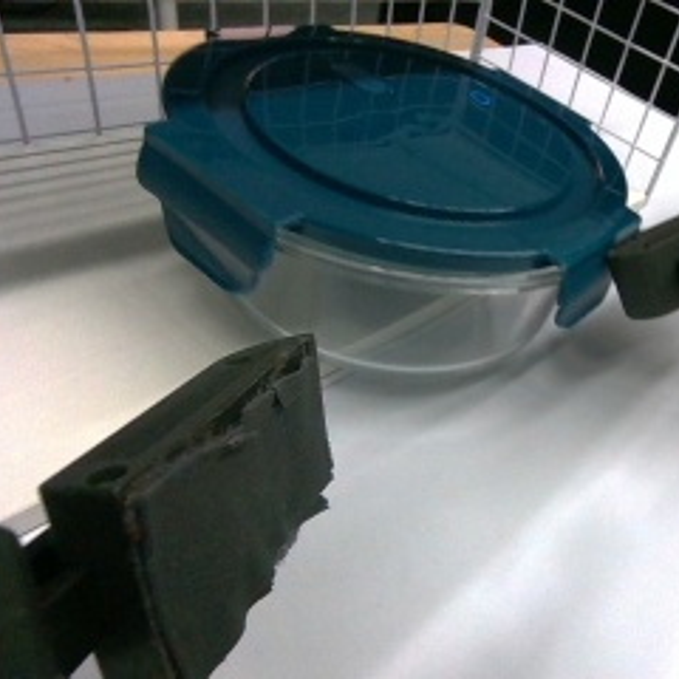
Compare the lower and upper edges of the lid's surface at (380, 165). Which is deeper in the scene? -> Upper.
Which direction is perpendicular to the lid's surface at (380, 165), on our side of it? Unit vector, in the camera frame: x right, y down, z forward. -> [0.07, -0.71, -0.70]
